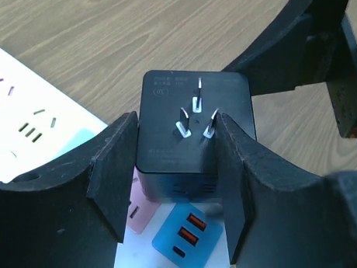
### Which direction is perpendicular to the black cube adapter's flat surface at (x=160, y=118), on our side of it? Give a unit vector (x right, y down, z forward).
[0.03, -0.39, -0.92]

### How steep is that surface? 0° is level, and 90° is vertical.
5 deg.

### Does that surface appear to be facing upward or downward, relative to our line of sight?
Upward.

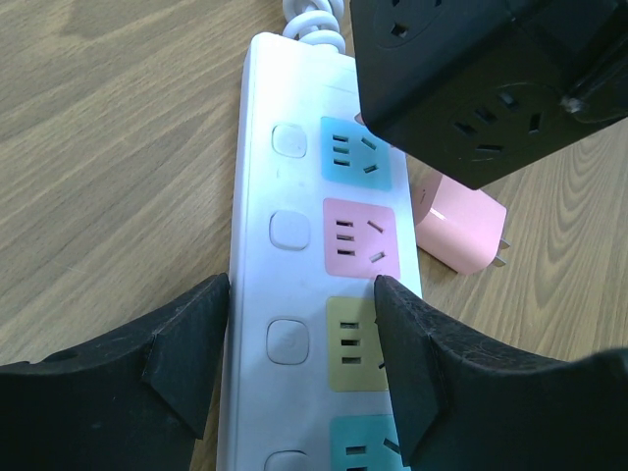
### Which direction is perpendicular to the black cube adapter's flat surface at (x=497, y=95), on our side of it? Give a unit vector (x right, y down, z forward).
[-0.02, 0.90, -0.43]

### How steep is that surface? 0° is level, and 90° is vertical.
88 deg.

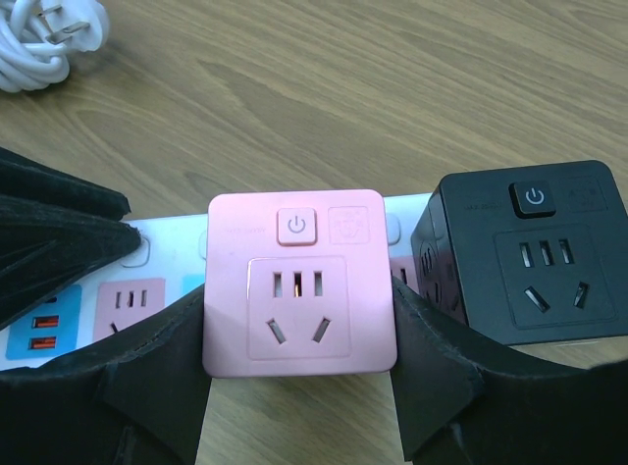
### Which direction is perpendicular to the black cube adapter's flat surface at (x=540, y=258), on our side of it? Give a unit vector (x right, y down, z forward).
[-0.07, -0.34, -0.94]

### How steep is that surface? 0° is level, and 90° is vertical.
2 deg.

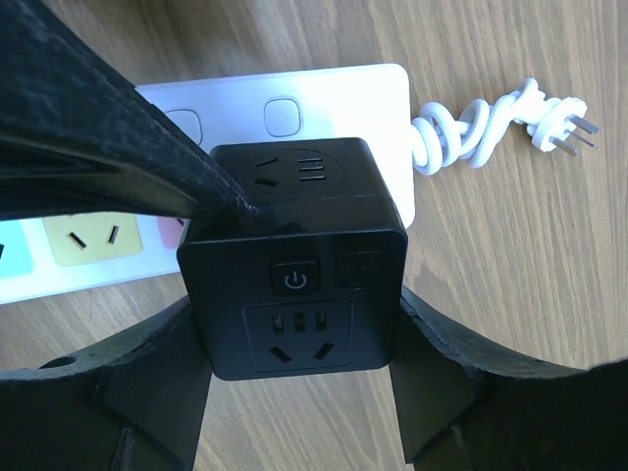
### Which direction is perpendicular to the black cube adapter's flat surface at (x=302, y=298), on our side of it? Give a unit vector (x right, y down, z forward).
[0.08, 0.58, -0.81]

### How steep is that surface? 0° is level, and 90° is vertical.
24 deg.

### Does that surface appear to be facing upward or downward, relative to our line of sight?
Downward.

